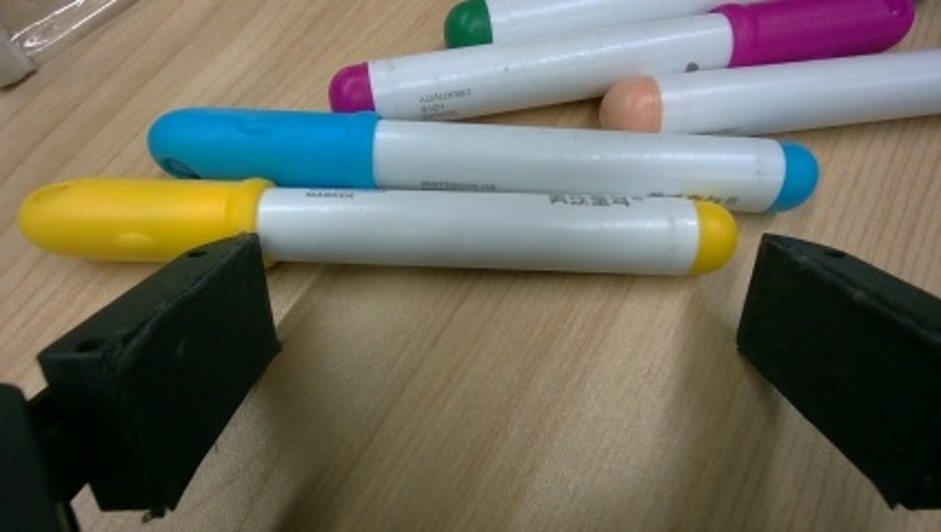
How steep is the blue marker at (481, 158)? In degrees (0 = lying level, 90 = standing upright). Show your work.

Ends: right (817, 178); left (150, 140)
Axis, left to right (right, down, forward): (1.00, 0.06, -0.01)
Up: (0.01, -0.38, -0.93)
Result: 0°

